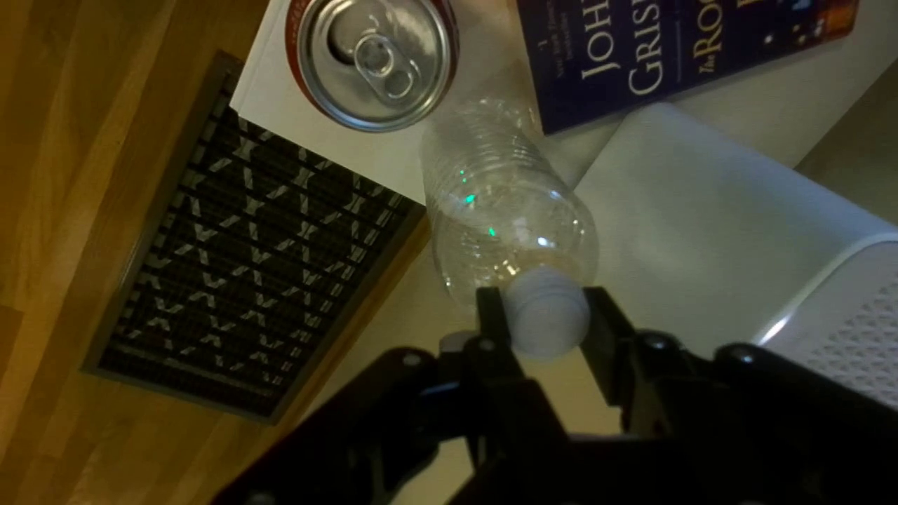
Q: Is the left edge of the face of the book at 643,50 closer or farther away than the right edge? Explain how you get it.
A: Normal (right, down, forward): x=0.16, y=0.53, z=-0.83
Result: Closer
